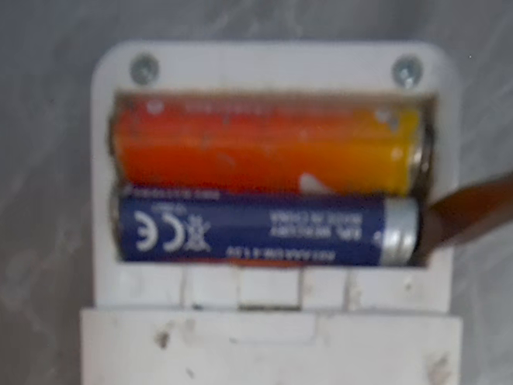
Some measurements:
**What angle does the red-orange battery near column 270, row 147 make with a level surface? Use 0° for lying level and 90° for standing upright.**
4 degrees

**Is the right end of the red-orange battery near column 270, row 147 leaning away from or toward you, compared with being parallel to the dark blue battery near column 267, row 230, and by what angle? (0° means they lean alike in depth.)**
1 degree toward

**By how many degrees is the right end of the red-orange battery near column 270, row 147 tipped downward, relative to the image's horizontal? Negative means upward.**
4

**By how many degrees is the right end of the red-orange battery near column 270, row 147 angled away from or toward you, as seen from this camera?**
3 degrees toward

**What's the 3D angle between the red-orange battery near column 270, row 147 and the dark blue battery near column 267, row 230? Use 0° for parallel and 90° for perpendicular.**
2 degrees

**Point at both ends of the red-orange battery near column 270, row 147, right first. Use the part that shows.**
column 429, row 157 and column 110, row 137

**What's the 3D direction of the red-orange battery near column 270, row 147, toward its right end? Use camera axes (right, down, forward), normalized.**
x=1.00, y=0.05, z=-0.07

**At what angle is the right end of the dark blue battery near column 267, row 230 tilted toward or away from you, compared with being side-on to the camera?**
2 degrees toward

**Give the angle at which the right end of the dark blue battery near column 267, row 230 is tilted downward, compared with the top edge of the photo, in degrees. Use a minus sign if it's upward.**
1

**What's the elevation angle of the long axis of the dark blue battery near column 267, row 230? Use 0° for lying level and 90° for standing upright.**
4 degrees

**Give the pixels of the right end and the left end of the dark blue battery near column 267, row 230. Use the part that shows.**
column 417, row 233 and column 117, row 227

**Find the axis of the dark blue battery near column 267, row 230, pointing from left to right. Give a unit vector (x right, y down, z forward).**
x=1.00, y=0.01, z=-0.06

